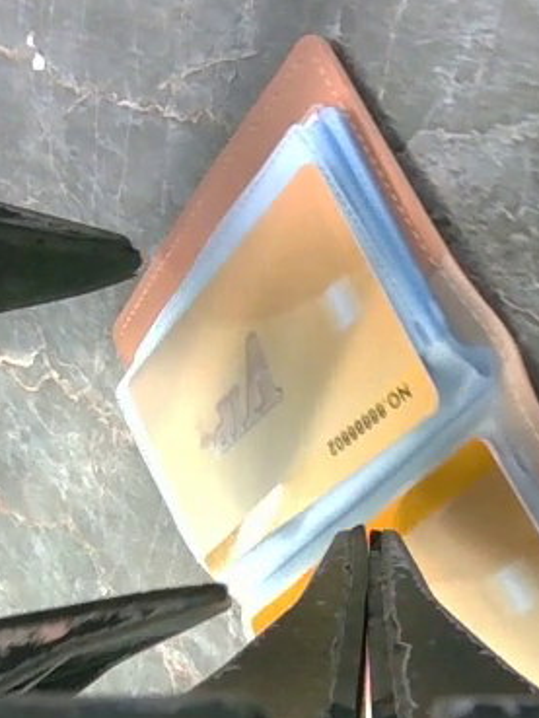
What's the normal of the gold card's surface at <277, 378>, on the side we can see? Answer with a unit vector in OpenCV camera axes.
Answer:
(-0.78, 0.02, -0.63)
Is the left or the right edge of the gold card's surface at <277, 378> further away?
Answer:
The left edge
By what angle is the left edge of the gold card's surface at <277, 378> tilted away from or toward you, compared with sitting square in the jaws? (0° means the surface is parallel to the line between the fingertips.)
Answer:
44 deg away from me
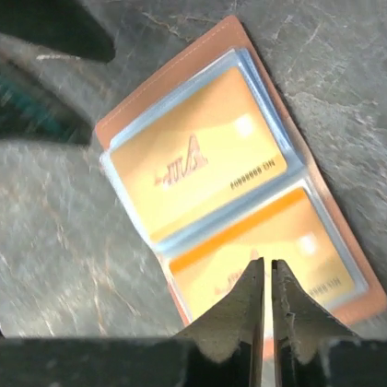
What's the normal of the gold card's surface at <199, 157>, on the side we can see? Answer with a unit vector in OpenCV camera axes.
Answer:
(-0.49, 0.05, -0.87)
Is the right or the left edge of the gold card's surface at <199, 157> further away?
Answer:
The left edge
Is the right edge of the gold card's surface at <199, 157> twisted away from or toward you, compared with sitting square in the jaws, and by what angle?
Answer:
18 deg toward me
